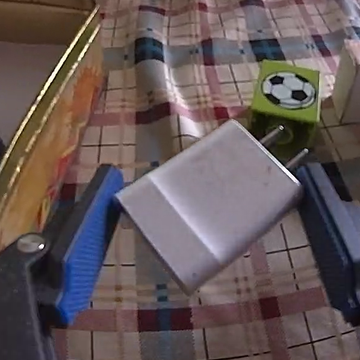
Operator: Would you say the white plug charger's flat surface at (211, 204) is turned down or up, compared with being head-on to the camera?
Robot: Up
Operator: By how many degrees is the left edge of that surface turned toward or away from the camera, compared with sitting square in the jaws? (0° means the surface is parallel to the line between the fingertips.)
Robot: 4 degrees toward
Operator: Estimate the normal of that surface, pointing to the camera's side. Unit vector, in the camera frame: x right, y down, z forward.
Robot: x=0.02, y=-0.42, z=-0.91
